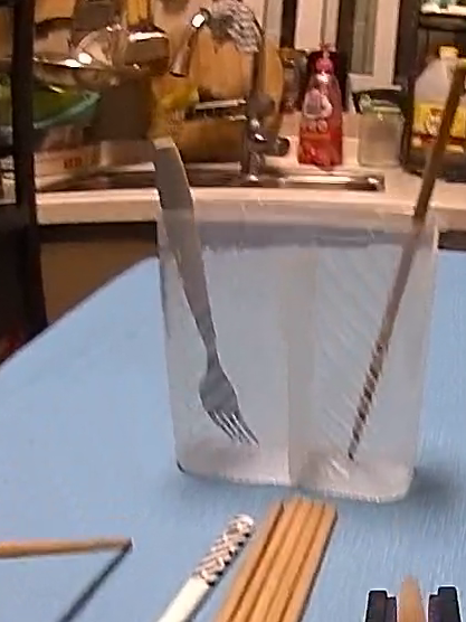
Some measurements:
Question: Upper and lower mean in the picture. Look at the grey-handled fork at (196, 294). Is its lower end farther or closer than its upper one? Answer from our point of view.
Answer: Farther.

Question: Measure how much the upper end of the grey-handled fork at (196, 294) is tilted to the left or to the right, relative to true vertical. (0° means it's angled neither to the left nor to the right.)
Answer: 10 degrees to the left.

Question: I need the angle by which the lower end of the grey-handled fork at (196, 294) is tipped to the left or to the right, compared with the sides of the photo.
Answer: 12 degrees to the right.

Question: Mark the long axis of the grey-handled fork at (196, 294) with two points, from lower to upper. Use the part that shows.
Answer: (233, 450) and (166, 138)

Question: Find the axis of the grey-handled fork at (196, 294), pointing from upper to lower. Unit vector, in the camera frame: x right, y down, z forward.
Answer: [0.21, 0.95, 0.24]

